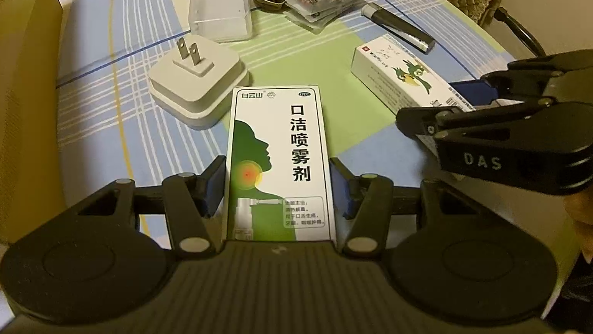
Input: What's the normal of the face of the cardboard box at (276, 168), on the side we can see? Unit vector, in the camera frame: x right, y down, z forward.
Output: x=0.04, y=-0.41, z=-0.91
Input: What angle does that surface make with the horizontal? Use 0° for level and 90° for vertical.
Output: 2°.
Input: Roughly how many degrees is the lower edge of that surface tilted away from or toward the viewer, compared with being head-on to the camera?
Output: Toward the viewer by 24°.
